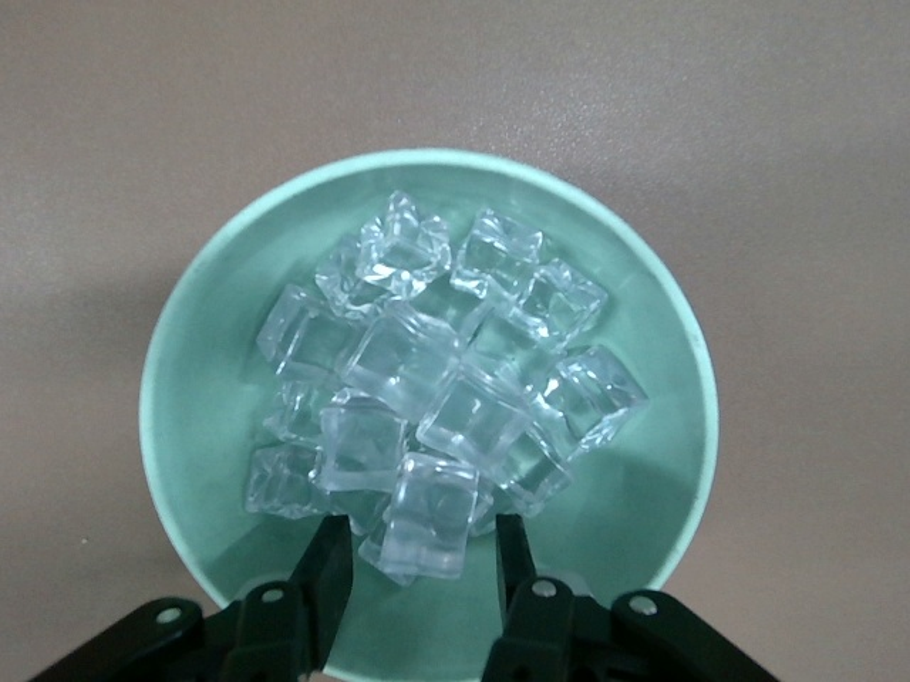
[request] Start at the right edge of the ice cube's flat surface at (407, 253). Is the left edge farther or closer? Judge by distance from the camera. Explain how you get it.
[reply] Normal (right, down, forward): [-0.08, 0.29, -0.95]
Result: Farther.
